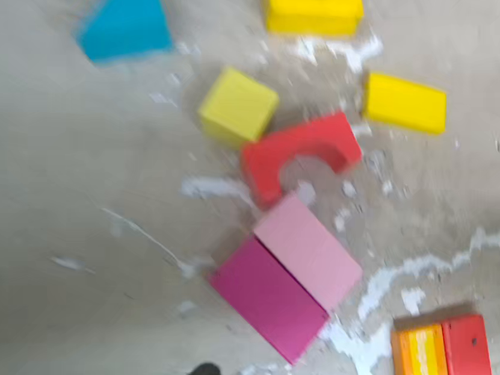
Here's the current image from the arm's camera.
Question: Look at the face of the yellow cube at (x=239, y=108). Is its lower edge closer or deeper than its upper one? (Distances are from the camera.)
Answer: Closer.

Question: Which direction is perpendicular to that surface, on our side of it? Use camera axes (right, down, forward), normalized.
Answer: [0.05, -0.20, -0.98]

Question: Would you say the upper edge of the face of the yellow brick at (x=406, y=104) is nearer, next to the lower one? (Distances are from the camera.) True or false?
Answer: False.

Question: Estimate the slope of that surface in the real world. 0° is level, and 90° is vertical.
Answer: 2°.

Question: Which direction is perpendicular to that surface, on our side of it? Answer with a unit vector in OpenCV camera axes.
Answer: [0.03, -0.18, -0.98]

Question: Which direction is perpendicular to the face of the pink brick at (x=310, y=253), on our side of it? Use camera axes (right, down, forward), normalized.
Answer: [0.04, -0.21, -0.98]

